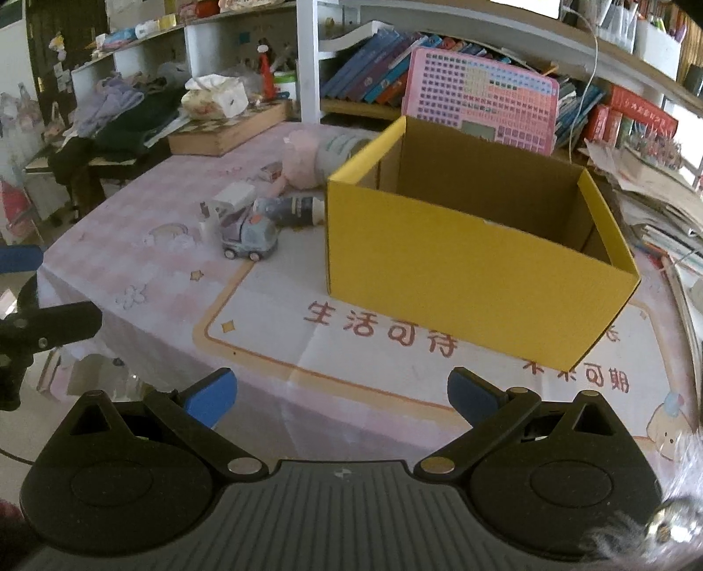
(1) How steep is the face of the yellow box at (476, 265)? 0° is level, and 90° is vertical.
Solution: 89 deg.
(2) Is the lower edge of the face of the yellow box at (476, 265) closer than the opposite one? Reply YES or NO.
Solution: NO
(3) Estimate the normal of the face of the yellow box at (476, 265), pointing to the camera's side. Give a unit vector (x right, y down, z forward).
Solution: [-0.38, 0.65, -0.65]
